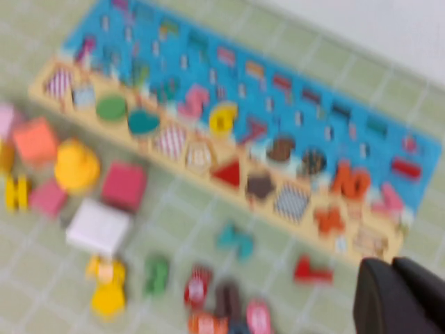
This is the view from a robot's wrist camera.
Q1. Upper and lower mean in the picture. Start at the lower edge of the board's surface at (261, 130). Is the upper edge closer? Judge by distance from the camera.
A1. No.

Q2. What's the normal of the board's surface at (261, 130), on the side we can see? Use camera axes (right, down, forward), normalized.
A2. [0.10, -0.30, -0.95]

